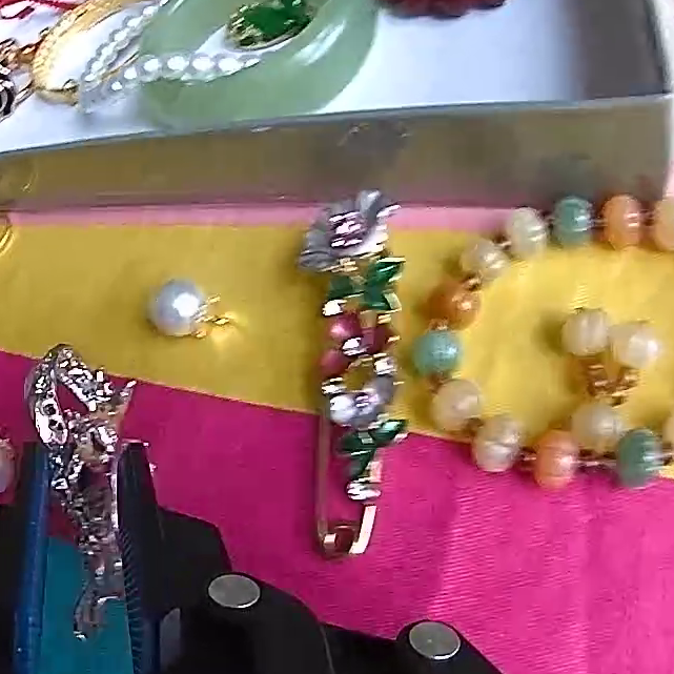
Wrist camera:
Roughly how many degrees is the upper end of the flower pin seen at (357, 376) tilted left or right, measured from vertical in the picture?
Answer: 1° right.
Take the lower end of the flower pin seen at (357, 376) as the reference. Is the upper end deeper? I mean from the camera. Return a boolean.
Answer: True
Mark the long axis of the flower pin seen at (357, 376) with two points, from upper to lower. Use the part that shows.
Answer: (352, 192) and (346, 559)
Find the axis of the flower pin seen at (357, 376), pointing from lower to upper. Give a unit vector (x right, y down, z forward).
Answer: (0.00, -0.96, 0.27)
